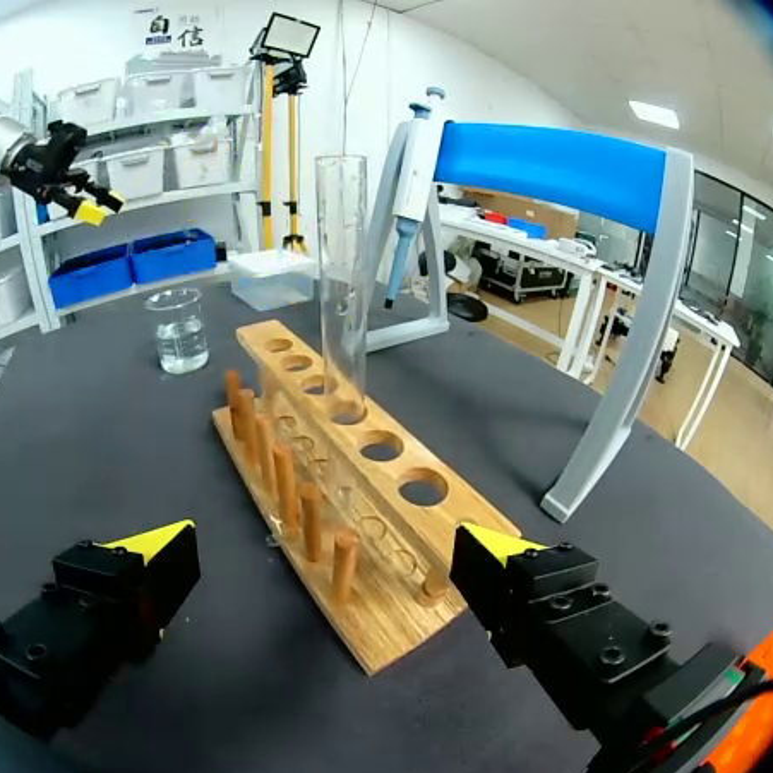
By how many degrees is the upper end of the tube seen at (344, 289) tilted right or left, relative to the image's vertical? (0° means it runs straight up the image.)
1° left.
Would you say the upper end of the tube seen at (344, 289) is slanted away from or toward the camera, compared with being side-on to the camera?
Toward.
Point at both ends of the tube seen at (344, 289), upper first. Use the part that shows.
(340, 156) and (346, 424)
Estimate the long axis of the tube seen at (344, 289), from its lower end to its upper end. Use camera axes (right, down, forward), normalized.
[0.06, -0.82, -0.57]
